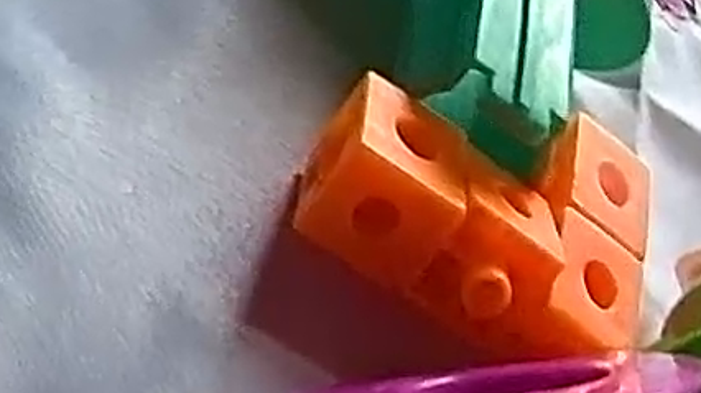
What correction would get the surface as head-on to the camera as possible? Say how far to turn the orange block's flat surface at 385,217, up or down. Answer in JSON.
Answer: {"turn": "up", "degrees": 34}
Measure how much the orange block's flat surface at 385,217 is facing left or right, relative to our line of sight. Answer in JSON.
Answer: {"direction": "left", "degrees": 3}
